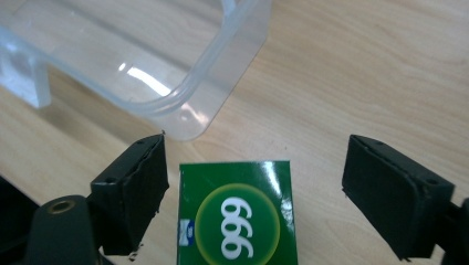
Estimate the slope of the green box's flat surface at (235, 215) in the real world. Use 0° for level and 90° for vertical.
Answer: 2 degrees
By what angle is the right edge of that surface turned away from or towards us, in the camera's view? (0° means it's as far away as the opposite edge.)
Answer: 1 degree towards us
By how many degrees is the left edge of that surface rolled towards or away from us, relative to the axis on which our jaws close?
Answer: 2 degrees away from us
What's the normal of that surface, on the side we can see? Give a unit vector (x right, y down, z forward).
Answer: (-0.02, -0.30, -0.95)
